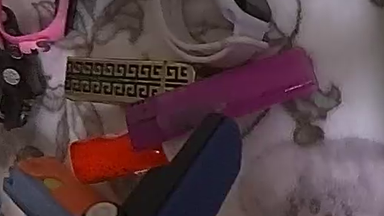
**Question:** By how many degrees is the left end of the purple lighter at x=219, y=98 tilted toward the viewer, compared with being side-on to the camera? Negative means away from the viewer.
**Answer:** -7

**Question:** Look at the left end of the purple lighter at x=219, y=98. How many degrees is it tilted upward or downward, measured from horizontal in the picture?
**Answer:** down by 20°

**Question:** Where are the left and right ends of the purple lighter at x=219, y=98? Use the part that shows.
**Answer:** x=126, y=130 and x=312, y=64

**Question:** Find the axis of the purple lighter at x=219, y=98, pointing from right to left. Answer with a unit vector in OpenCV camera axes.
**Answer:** x=-0.92, y=0.34, z=0.18

